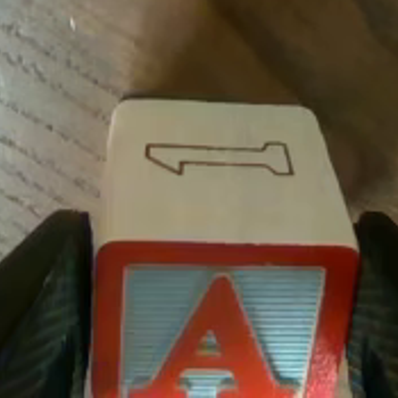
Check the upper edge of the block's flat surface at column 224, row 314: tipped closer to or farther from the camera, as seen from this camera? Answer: Closer.
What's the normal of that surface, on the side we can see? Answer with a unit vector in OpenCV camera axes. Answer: [0.04, 0.56, -0.83]
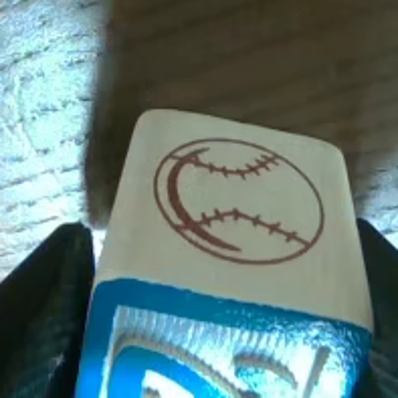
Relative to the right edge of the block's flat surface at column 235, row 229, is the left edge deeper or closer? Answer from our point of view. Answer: Closer.
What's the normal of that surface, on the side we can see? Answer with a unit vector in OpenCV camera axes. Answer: [0.14, -0.68, -0.72]
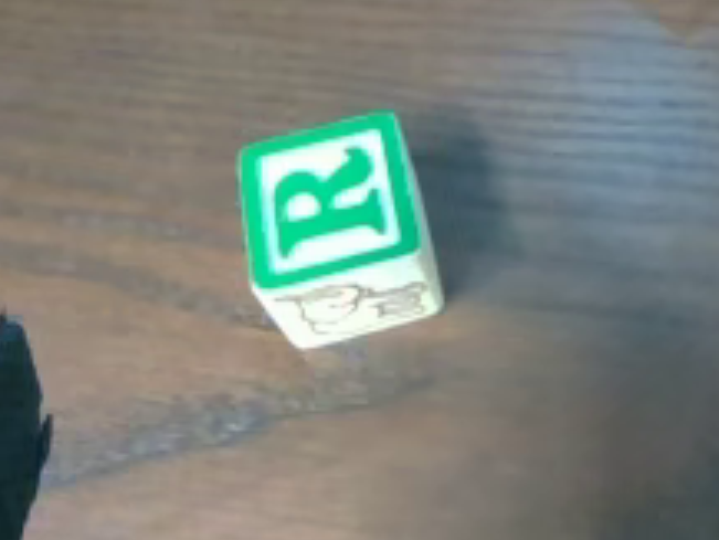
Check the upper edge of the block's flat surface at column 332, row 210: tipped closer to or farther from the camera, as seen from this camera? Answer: Farther.
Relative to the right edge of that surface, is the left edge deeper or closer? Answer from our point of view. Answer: Deeper.
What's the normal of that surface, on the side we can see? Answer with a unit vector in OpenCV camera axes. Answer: [-0.20, -0.35, -0.92]
